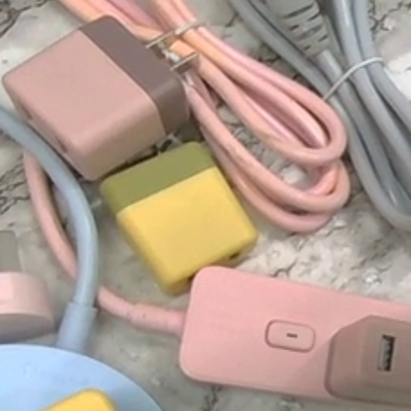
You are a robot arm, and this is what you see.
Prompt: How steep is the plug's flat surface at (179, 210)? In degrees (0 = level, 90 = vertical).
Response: 1 deg

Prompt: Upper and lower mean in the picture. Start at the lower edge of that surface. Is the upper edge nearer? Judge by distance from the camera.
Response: No

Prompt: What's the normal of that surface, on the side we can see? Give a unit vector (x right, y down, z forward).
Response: (0.10, -0.27, -0.96)

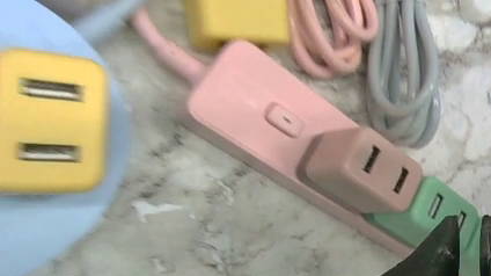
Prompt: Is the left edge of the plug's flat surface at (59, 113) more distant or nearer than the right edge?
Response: Nearer

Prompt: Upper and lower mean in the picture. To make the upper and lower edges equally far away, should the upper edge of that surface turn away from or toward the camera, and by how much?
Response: Turn it toward the camera by 6 deg

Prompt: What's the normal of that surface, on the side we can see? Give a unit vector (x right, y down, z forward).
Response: (0.41, -0.07, -0.91)

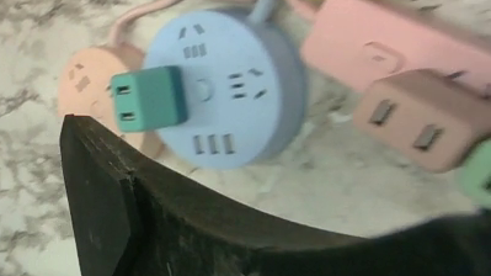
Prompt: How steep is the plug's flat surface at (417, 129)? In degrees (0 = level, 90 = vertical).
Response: 2 deg

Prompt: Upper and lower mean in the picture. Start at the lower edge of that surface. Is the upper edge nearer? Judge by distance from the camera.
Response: Yes

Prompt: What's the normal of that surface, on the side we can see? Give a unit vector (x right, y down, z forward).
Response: (-0.58, 0.21, -0.79)

